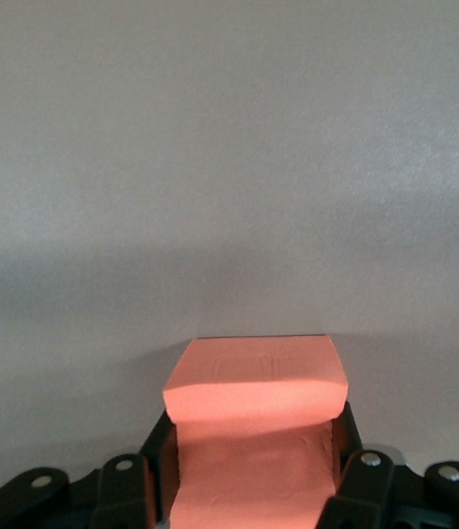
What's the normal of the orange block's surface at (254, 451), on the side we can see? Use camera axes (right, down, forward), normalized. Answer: [-0.09, 0.04, -1.00]
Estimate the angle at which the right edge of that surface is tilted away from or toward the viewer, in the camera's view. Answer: Toward the viewer by 1°.
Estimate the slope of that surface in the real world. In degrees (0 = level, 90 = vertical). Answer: 3°.
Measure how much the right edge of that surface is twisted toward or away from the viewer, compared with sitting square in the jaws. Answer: Away from the viewer by 2°.
